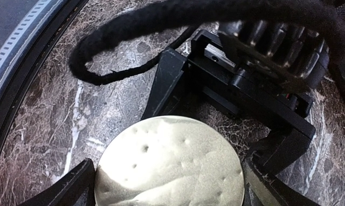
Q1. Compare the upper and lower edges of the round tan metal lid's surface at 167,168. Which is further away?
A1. The upper edge.

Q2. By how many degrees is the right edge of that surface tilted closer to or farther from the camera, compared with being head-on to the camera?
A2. 0 deg.

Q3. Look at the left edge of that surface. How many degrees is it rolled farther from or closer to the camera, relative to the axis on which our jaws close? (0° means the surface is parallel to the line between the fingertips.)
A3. Closer to the camera by 1 deg.

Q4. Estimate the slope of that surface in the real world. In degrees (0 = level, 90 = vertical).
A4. 6 deg.

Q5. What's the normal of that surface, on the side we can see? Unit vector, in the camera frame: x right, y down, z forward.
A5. [0.03, -0.48, -0.88]

